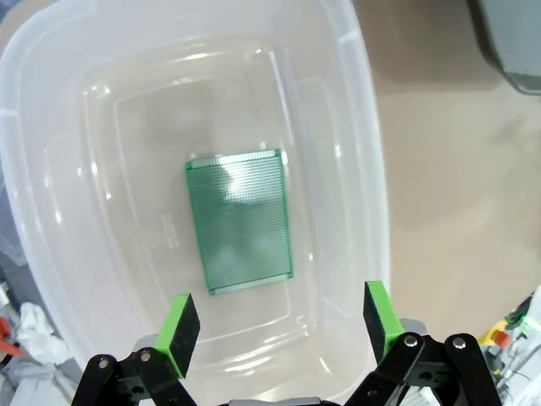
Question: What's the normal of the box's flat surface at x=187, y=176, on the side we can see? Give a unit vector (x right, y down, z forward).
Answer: (0.24, 0.18, -0.95)

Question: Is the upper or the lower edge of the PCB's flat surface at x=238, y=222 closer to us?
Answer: upper

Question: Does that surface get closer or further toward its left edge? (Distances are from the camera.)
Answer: closer

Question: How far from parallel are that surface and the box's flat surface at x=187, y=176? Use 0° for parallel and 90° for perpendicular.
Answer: 0 degrees

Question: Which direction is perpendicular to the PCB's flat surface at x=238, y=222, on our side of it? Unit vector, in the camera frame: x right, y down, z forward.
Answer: (0.25, 0.18, -0.95)

